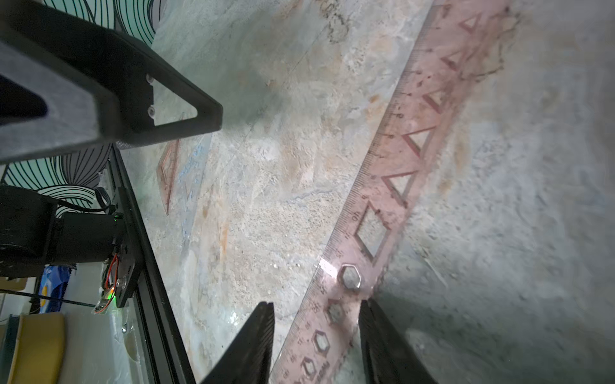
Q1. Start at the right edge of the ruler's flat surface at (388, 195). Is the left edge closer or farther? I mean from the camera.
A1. farther

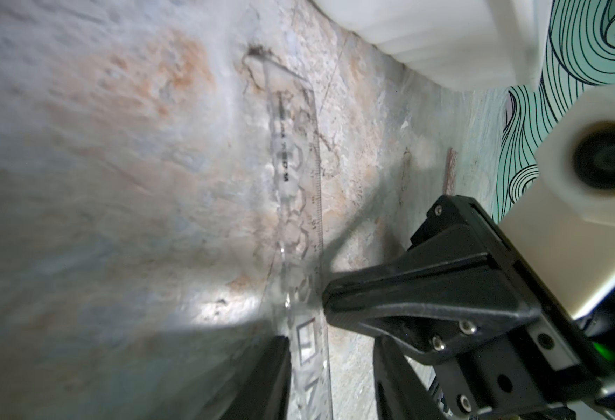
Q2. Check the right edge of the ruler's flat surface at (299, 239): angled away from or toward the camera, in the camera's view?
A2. away from the camera

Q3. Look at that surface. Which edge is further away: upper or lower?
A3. the lower edge

